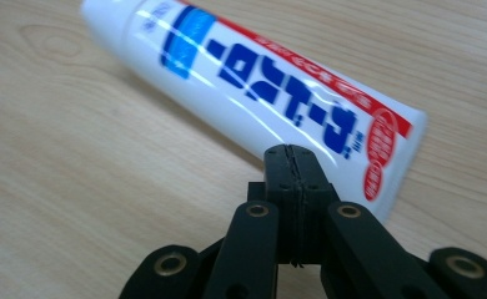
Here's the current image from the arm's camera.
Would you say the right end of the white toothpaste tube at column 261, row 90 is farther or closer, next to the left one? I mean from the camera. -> closer
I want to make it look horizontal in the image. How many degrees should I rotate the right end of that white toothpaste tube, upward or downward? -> turn it 26 degrees up
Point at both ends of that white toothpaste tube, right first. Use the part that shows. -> column 417, row 167 and column 83, row 3
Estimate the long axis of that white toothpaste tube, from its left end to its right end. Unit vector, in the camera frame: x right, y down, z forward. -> (0.88, 0.46, -0.15)
